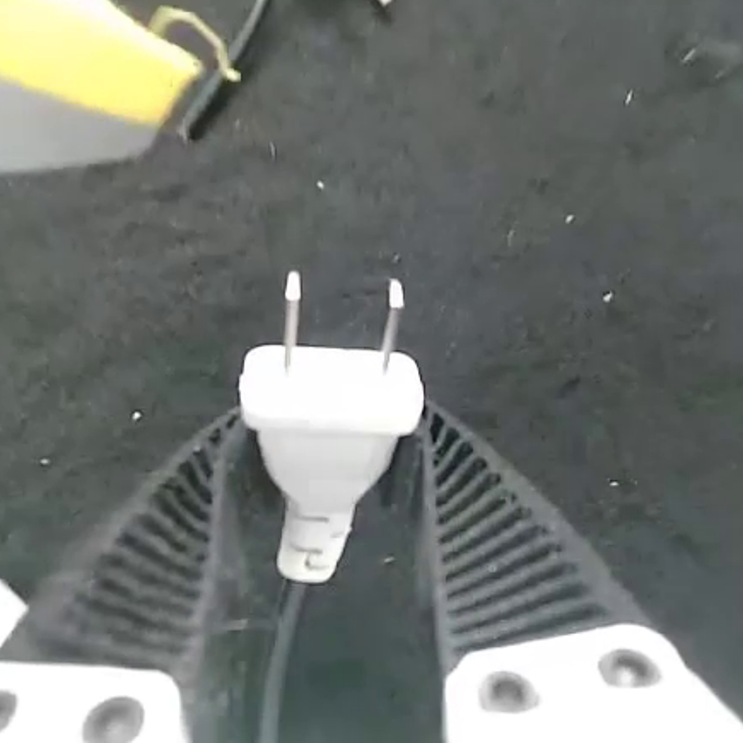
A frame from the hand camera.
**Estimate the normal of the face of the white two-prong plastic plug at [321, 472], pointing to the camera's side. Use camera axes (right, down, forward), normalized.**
[0.05, 0.63, -0.77]

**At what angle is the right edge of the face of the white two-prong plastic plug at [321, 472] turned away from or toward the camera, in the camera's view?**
0 degrees

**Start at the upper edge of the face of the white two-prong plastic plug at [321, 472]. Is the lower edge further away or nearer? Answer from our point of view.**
further away

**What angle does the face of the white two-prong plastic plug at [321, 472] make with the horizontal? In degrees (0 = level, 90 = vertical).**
56 degrees

